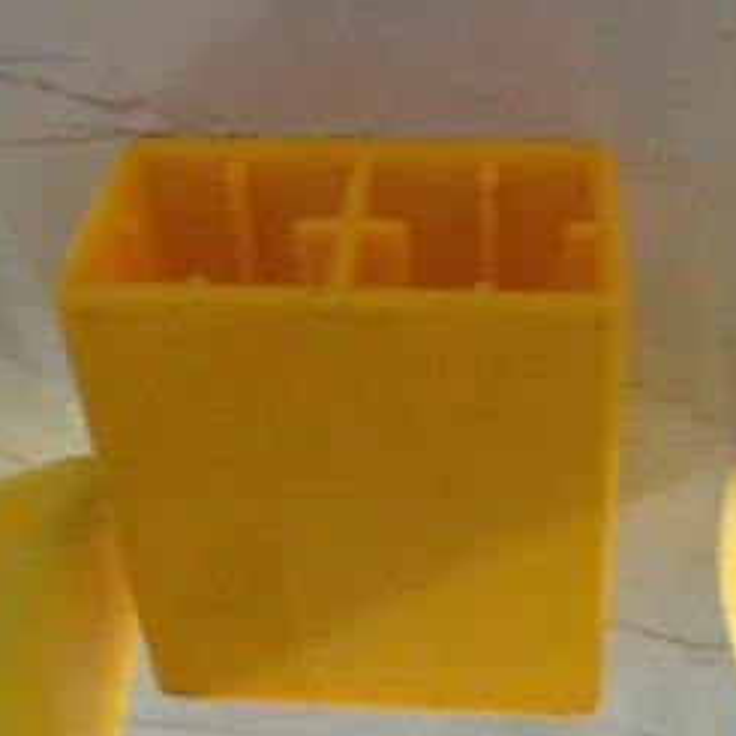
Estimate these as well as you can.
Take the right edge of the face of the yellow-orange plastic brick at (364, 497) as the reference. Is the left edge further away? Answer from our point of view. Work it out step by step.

Normal (right, down, forward): (-0.14, 0.68, -0.72)
Result: yes

